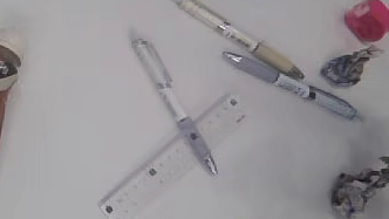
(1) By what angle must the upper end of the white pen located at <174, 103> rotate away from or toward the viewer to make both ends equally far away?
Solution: Turn it 6 degrees toward the viewer
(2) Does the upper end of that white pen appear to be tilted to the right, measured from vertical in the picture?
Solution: No
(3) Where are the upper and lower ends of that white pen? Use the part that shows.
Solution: <136, 33> and <213, 175>
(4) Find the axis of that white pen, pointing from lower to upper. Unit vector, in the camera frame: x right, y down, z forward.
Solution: x=-0.47, y=-0.88, z=0.08
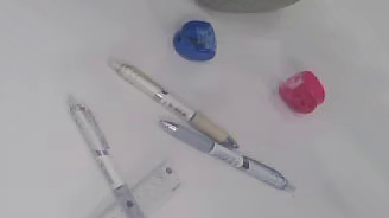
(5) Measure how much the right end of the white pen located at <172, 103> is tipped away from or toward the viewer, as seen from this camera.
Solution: 10 degrees away
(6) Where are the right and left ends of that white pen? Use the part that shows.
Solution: <237, 148> and <109, 59>
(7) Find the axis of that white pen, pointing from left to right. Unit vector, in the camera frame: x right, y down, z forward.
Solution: x=0.79, y=0.57, z=0.20
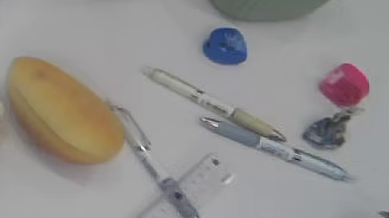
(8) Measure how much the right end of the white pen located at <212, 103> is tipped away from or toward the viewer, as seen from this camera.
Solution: 6 degrees away
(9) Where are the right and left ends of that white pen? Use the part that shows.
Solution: <285, 139> and <144, 69>
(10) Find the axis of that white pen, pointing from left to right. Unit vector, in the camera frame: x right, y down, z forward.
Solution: x=0.88, y=0.47, z=0.09
